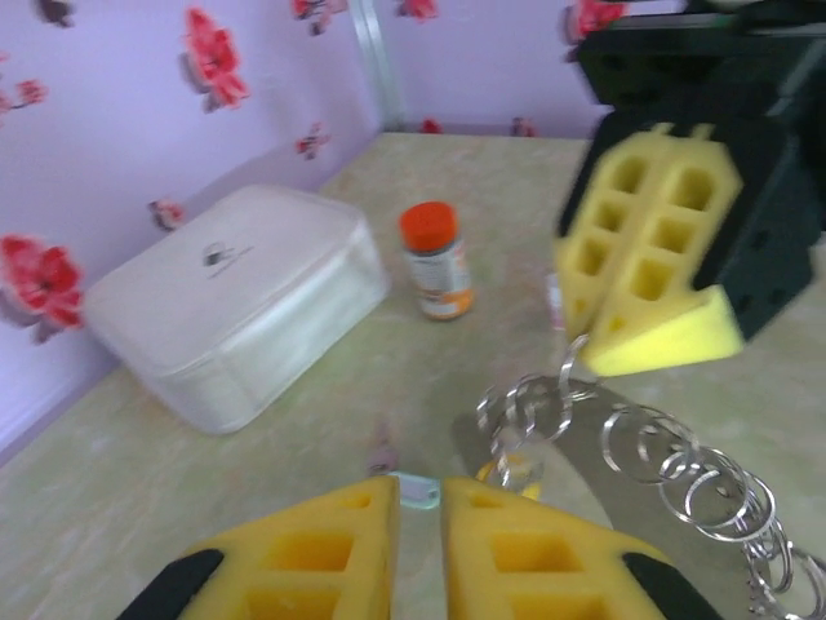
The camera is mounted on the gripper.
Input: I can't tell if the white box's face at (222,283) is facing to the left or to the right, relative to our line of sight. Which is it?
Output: to the left
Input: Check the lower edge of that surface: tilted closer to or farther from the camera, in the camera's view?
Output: closer to the camera
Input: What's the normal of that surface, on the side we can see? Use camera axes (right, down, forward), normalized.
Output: [-0.21, -0.71, -0.68]
